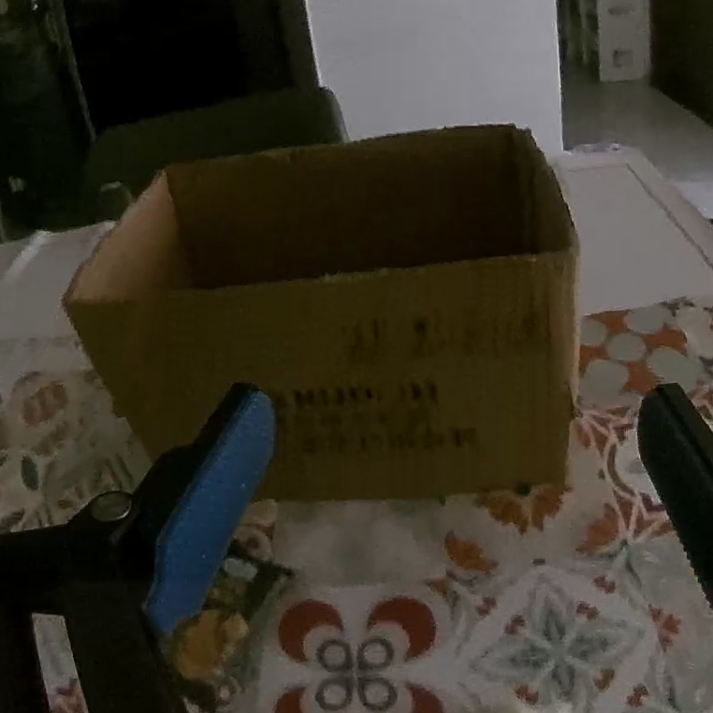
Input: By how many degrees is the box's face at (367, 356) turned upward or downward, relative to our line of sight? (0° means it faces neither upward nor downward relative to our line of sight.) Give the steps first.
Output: Normal (right, down, forward): x=-0.10, y=0.69, z=-0.72
Result: 44 degrees downward
